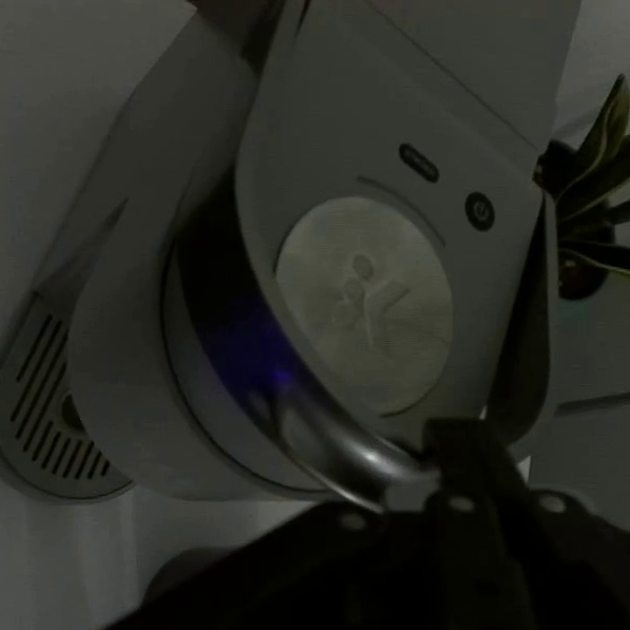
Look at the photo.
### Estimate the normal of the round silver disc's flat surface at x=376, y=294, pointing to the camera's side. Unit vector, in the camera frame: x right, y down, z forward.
(0.48, -0.21, -0.85)

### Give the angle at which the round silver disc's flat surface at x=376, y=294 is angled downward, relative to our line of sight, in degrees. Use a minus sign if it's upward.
-16

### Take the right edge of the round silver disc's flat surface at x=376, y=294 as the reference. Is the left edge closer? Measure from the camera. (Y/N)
Y

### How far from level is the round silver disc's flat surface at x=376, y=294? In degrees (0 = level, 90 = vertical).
5°

